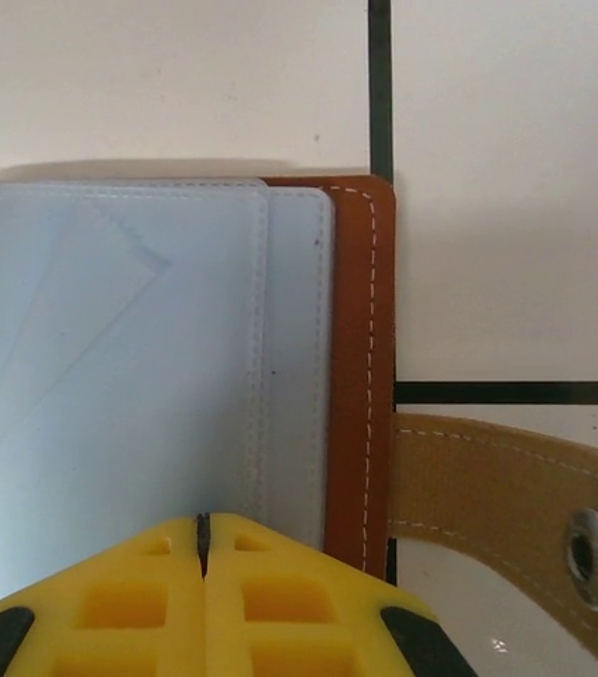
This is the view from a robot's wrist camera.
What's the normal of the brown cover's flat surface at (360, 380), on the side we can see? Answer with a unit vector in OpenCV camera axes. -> (0.31, -0.02, -0.95)
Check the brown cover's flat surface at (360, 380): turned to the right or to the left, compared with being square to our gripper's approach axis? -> To the right.
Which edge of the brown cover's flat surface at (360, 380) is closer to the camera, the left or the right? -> The left edge.
